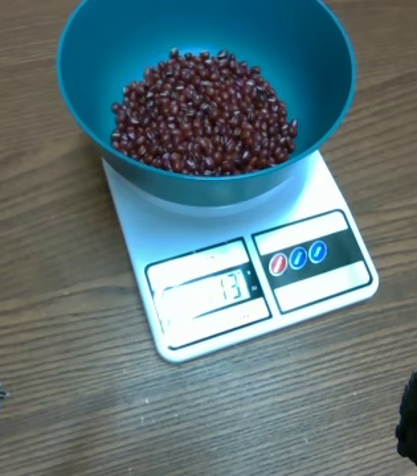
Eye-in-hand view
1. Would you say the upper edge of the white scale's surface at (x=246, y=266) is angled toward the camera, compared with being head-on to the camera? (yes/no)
no
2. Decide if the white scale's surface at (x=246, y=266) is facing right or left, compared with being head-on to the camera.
right
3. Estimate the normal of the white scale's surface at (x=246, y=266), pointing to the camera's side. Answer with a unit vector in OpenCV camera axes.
x=0.08, y=-0.32, z=-0.94
